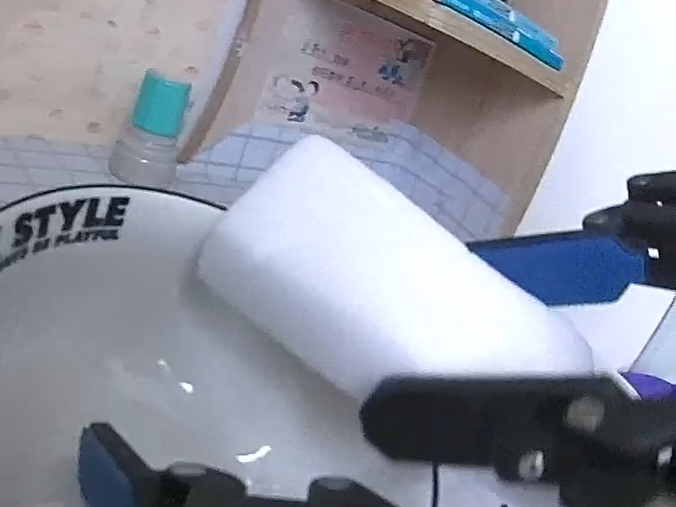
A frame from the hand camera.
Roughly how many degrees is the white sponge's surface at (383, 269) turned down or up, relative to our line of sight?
Up by 41°.

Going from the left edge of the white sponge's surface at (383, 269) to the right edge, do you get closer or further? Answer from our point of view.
Further.

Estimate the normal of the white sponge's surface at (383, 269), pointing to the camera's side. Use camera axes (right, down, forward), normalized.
(0.31, -0.64, -0.71)

